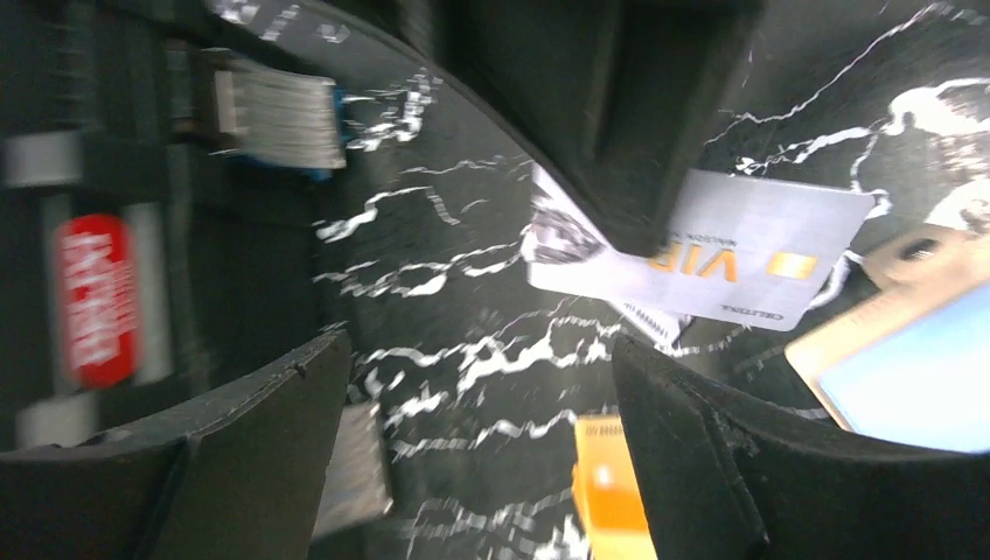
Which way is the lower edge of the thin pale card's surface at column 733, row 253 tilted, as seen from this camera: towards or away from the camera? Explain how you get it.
Normal (right, down, forward): x=-0.25, y=0.67, z=-0.69
Result: away
